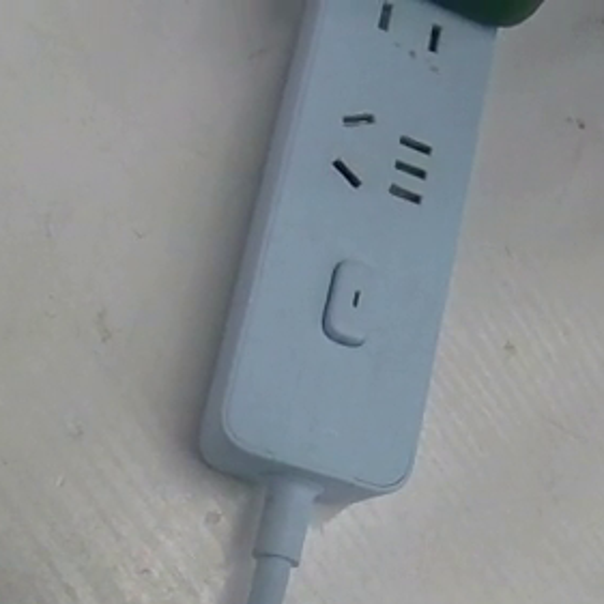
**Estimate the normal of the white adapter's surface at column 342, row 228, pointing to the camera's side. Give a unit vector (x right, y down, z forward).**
(0.24, -0.29, -0.93)

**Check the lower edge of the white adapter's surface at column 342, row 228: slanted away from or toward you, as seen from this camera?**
toward me

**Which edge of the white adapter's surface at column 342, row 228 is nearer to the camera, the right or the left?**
the left edge

